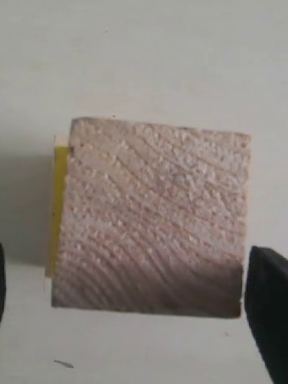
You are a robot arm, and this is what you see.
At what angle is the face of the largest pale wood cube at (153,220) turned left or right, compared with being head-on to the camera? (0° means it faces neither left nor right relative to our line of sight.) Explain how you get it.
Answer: Normal (right, down, forward): x=0.18, y=-0.05, z=-0.98
Result: Right by 11 deg
